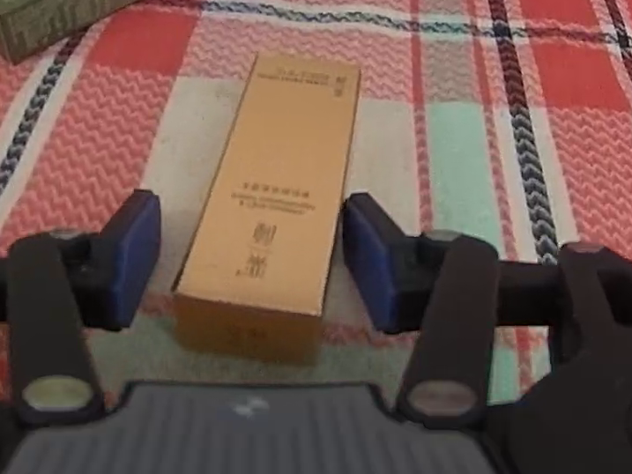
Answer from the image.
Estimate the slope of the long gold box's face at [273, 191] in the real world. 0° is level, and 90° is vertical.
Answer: 1°
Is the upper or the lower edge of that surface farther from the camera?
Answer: upper
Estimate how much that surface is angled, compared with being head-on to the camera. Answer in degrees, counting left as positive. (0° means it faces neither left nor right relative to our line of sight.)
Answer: 0
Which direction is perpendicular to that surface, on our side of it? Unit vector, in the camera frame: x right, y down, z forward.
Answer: (0.04, -0.55, -0.83)
